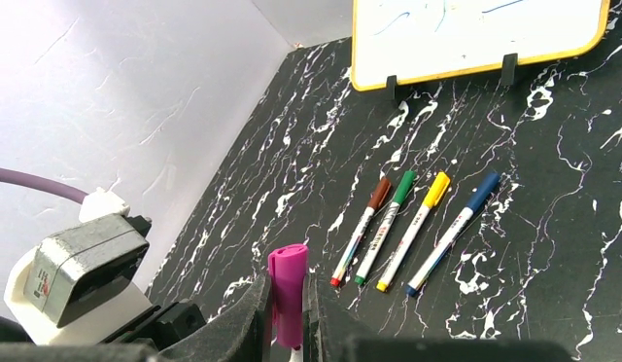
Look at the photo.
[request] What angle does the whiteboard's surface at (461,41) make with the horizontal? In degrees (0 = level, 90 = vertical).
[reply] 31°.
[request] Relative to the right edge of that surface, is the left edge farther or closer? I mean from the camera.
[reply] Farther.
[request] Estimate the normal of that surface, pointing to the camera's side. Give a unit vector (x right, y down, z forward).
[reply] [-0.73, -0.04, -0.68]
